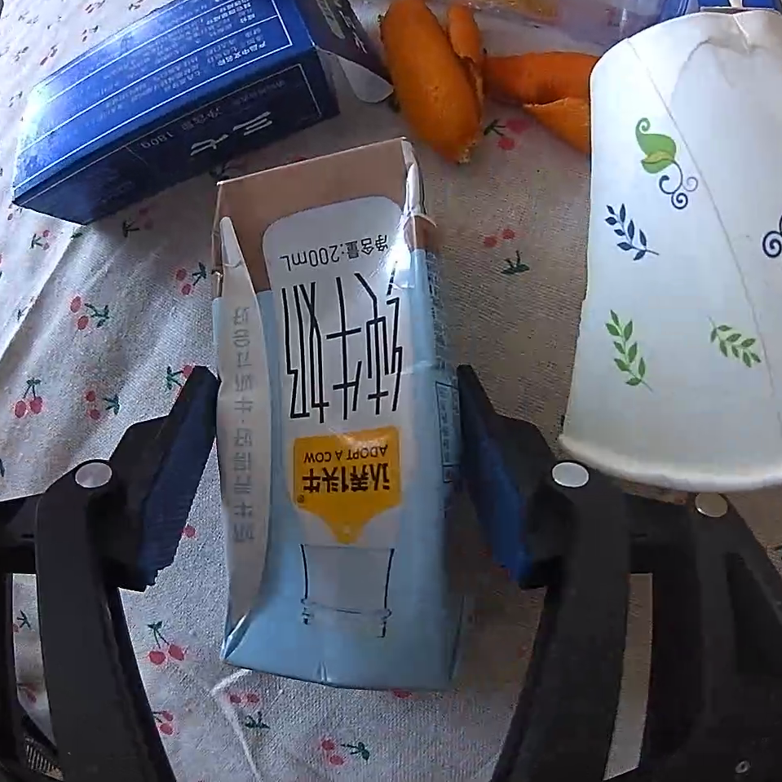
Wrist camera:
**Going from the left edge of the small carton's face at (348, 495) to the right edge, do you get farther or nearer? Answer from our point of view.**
Nearer

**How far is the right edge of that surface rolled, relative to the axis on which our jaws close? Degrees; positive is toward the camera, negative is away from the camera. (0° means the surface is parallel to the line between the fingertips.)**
21

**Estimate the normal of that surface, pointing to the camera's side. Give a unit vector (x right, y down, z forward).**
[-0.26, -0.14, -0.95]

